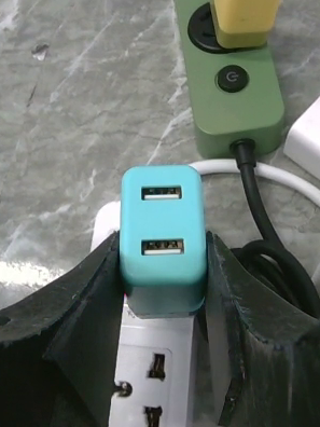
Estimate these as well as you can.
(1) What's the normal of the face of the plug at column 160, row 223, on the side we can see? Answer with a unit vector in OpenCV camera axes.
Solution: [-0.05, -0.29, -0.95]
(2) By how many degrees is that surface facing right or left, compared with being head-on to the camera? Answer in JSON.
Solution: {"direction": "left", "degrees": 3}
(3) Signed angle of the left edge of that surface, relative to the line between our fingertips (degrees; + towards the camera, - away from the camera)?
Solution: 0
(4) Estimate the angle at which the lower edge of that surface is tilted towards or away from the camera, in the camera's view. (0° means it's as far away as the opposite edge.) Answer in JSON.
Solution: {"direction": "towards", "degrees": 16}
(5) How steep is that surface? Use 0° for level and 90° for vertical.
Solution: 6°
